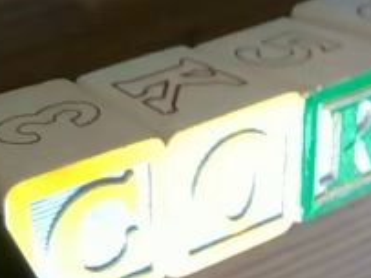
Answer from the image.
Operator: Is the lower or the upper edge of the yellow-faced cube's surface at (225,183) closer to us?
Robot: upper
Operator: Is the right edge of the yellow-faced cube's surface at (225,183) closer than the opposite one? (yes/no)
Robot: no
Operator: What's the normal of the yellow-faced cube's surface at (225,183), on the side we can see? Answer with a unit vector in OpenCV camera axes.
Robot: [0.64, 0.33, -0.69]
